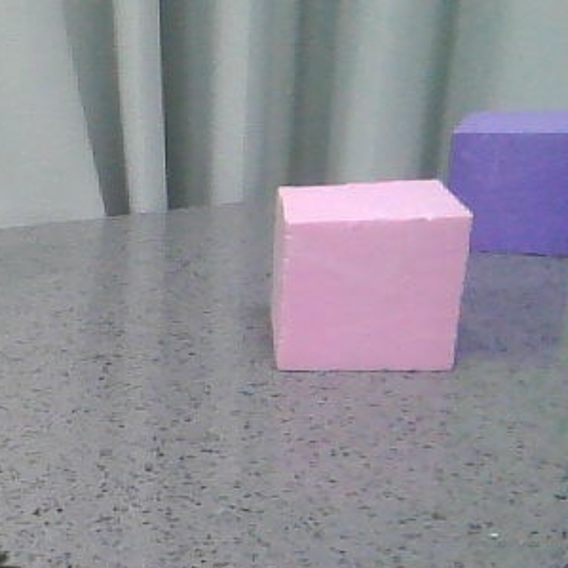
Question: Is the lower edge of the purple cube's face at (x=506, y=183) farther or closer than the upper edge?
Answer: Farther.

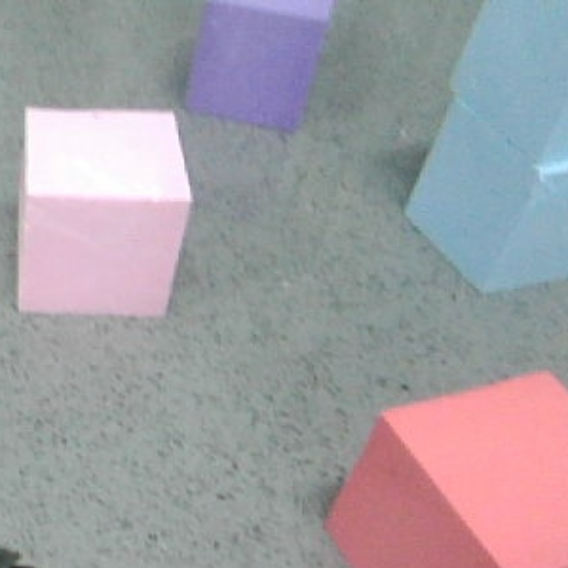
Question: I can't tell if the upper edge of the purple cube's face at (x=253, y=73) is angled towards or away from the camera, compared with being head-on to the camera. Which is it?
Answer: Towards.

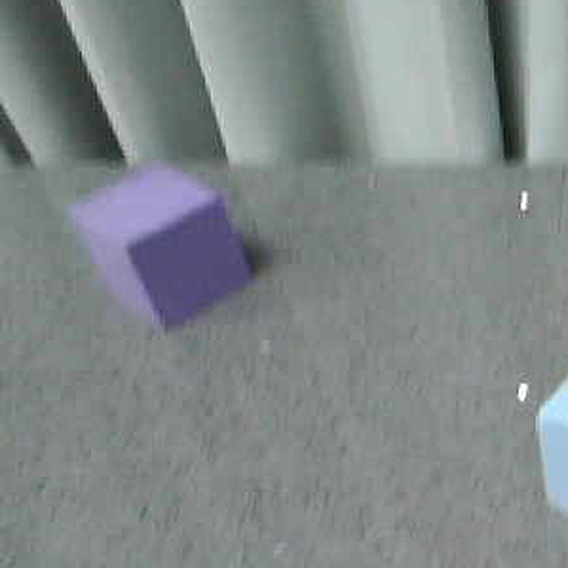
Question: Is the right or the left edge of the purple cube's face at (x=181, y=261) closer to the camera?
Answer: Left.

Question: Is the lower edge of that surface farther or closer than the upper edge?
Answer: Farther.

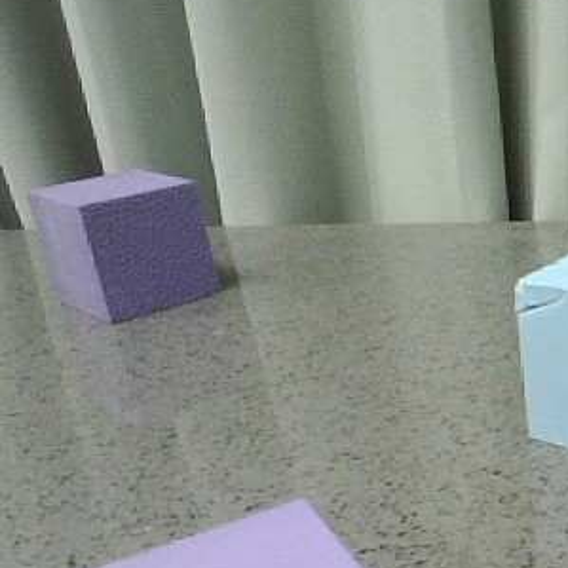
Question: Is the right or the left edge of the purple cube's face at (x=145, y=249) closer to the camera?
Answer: Left.

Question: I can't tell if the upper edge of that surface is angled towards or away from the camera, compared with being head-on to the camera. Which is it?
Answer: Towards.

